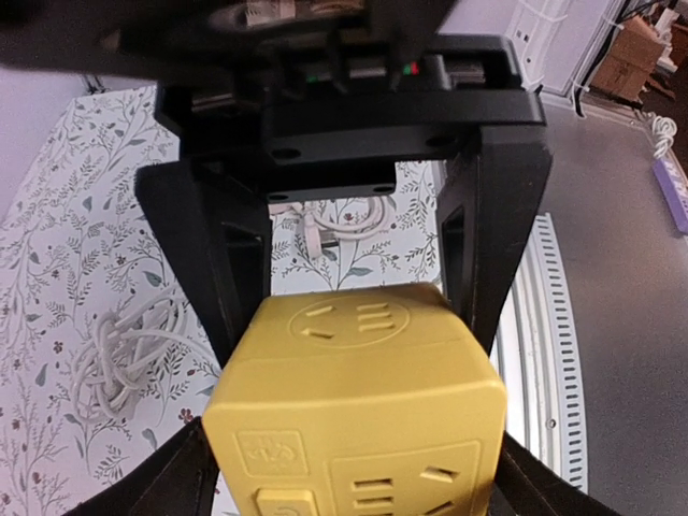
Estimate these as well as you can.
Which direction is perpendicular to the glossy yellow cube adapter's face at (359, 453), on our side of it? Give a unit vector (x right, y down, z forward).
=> x=0.01, y=0.24, z=-0.97
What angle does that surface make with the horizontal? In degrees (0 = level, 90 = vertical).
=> 41°.
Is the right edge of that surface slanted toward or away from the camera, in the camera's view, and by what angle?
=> 3° away.
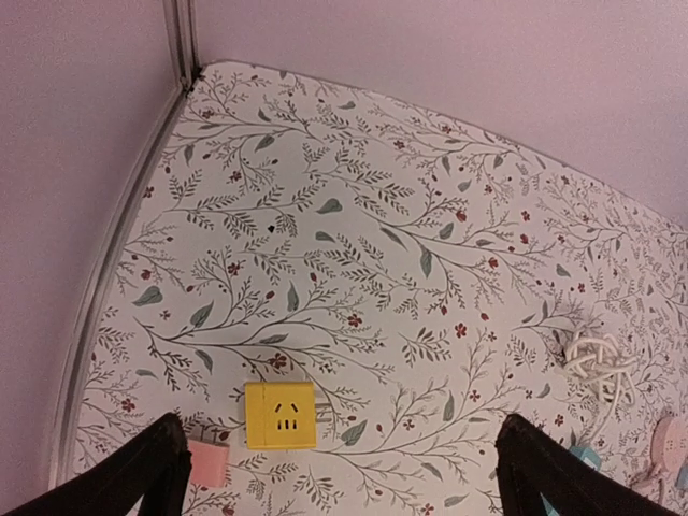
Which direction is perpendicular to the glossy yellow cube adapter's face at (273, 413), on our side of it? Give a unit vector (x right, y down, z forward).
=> x=0.22, y=-0.36, z=-0.90
